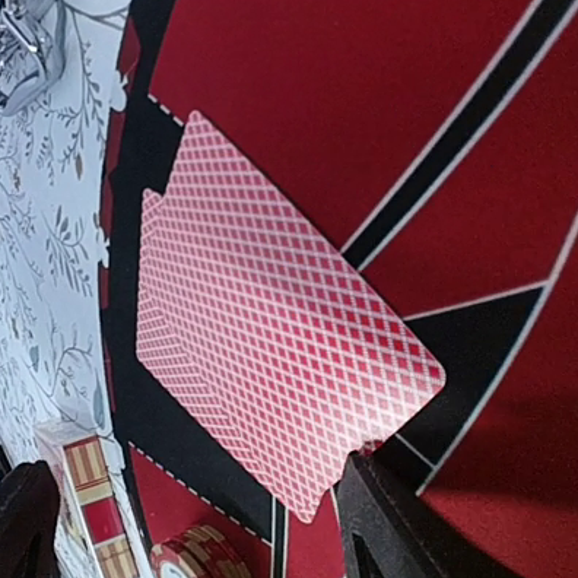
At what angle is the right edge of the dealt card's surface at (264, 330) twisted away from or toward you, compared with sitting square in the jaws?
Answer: 56° toward
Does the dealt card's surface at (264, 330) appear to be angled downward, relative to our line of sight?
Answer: Yes
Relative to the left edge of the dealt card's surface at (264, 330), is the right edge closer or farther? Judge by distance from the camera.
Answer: Closer
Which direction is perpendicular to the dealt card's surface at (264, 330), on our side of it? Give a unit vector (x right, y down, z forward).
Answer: x=-0.70, y=0.20, z=-0.68
